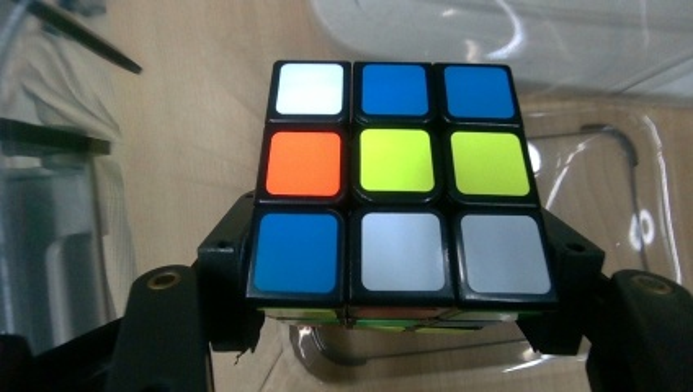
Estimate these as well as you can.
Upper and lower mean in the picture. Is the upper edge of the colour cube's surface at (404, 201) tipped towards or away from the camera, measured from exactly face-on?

away

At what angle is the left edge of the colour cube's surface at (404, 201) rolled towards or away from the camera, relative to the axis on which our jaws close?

1 degree away

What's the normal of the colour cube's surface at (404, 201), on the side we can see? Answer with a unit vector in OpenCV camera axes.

x=-0.01, y=-0.39, z=-0.92

